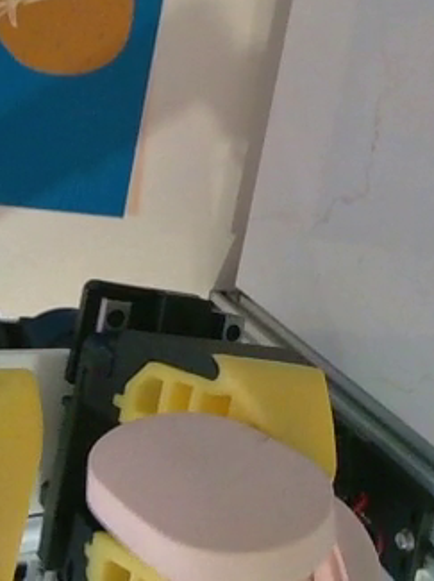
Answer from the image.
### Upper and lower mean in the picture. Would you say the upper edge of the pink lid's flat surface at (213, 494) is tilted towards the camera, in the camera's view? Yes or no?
no

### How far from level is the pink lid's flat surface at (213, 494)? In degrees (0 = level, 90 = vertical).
79°

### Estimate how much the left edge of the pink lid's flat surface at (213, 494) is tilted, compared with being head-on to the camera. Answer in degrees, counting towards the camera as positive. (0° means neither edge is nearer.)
1

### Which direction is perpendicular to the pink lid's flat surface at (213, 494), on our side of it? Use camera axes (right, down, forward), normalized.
x=0.01, y=-0.94, z=-0.34

